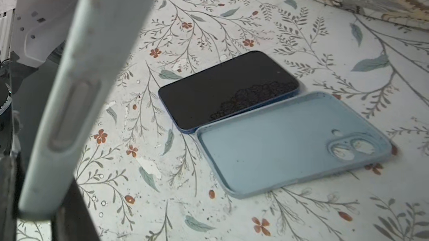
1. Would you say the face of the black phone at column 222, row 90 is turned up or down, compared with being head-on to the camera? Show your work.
Normal (right, down, forward): x=-0.03, y=-0.55, z=-0.83
Result: up
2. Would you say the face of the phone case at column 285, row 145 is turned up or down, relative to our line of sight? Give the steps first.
Normal (right, down, forward): x=-0.01, y=-0.55, z=-0.84
Result: up
